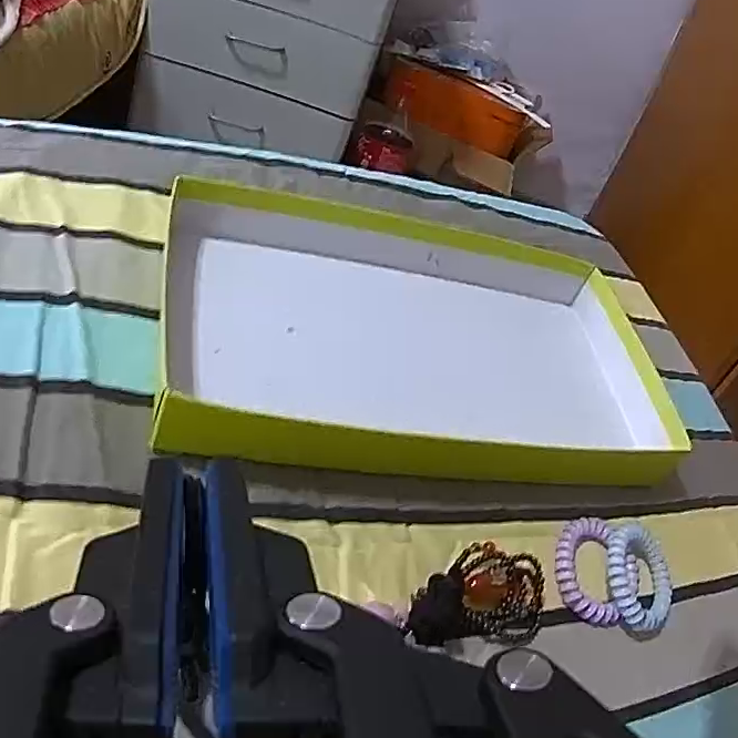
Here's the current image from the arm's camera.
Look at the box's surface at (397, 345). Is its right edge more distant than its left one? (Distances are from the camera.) Yes
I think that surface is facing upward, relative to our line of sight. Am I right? Yes
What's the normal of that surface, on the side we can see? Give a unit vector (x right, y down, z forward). x=0.38, y=-0.65, z=-0.66
